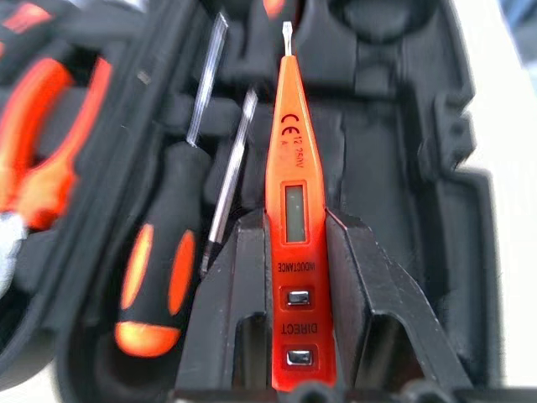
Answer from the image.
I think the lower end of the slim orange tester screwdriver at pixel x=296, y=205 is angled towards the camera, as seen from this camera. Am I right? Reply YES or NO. YES
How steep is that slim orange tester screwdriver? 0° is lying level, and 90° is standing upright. 9°
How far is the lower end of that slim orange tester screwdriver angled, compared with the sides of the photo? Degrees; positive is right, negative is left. 3
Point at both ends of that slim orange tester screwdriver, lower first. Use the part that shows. x=305, y=390 and x=286, y=22
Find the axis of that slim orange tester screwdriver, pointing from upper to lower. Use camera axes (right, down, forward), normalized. (0.02, 0.94, -0.34)
